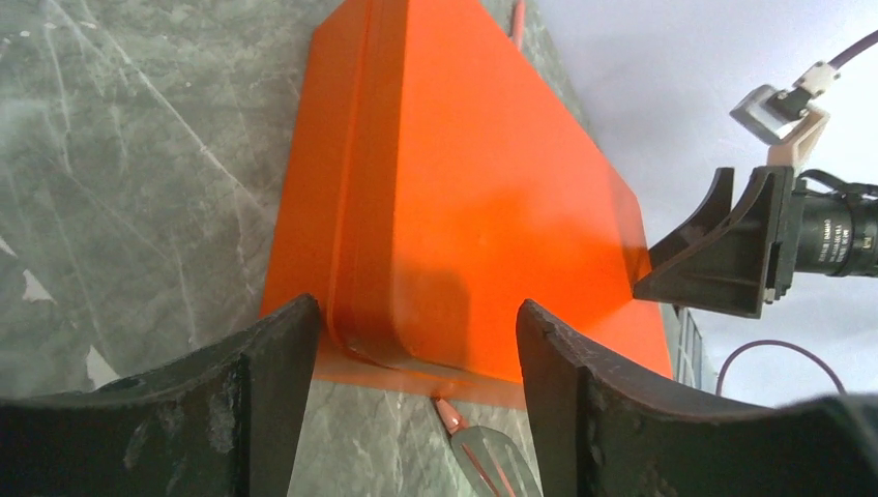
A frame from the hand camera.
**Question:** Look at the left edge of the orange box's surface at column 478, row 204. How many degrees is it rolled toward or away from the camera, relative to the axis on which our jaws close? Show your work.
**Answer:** Normal (right, down, forward): (0.77, -0.23, -0.60)
Line between the fingertips: (1.00, 0.01, 0.00)
Result: 50 degrees toward

